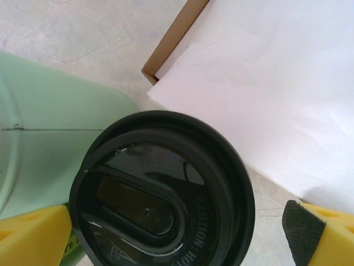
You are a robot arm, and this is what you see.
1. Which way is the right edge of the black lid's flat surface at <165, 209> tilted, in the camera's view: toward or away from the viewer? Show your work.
Normal (right, down, forward): (-0.28, 0.01, -0.96)
Result: Toward the viewer.
